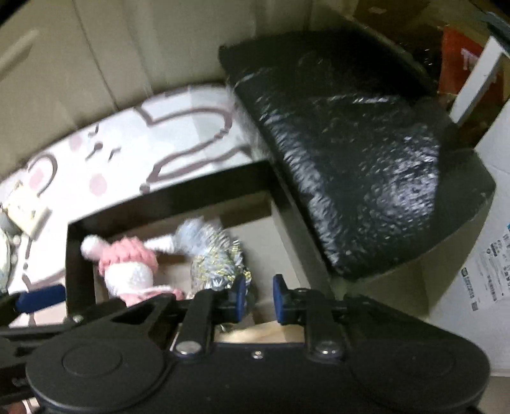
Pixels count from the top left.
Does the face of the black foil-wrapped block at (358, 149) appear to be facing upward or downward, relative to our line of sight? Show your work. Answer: Normal (right, down, forward): [-0.09, -0.41, -0.91]
Result: Up
